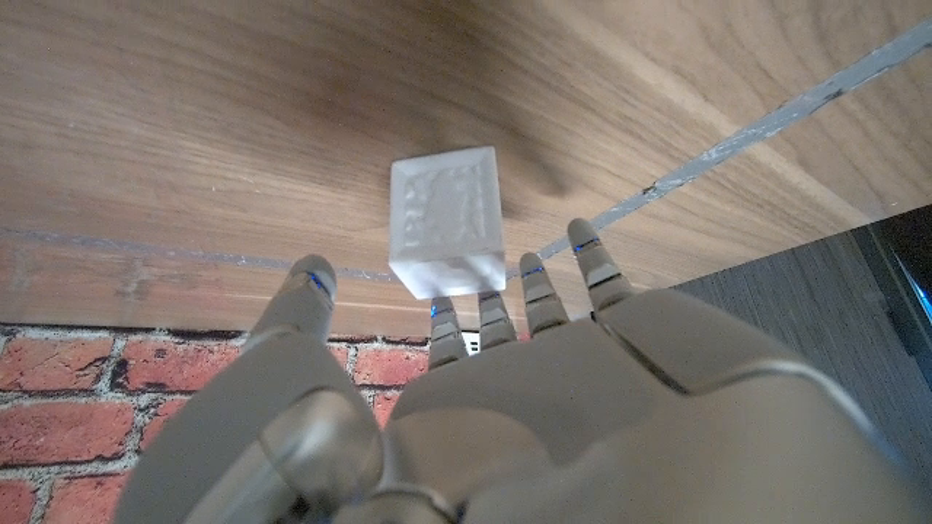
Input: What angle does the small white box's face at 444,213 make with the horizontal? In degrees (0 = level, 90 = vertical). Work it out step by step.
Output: Normal (right, down, forward): x=-0.14, y=-0.36, z=-0.92
Up: x=0.06, y=0.92, z=-0.38
Result: 89 degrees
